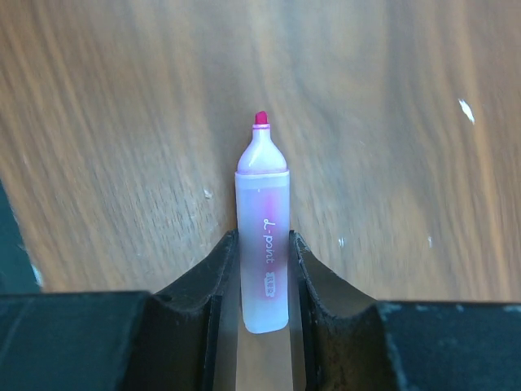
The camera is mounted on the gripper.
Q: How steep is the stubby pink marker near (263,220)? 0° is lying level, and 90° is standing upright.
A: 1 degree
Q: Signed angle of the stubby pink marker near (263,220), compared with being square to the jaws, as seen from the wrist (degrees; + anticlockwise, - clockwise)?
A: 2
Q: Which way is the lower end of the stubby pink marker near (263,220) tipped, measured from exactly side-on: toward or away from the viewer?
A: Away
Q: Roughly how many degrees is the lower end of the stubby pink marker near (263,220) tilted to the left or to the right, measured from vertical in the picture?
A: Right by 1 degree
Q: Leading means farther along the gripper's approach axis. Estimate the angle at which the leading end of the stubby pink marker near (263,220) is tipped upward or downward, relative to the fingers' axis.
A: Up by 52 degrees
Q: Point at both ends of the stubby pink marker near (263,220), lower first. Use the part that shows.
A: (266,332) and (260,111)
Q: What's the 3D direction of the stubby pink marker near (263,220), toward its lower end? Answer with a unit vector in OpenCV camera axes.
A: [0.03, 0.98, 0.19]
